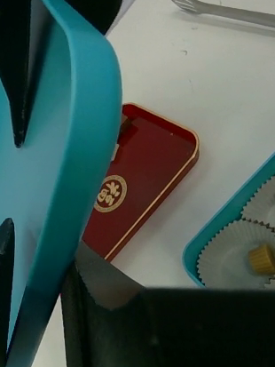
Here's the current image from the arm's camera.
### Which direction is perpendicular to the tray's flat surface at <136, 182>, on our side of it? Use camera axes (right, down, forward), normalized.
(-0.50, -0.45, -0.74)

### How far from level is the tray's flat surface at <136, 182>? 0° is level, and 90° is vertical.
0 degrees

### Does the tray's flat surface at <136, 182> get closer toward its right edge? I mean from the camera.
Yep

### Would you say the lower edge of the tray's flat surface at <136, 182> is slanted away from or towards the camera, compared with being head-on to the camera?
Towards

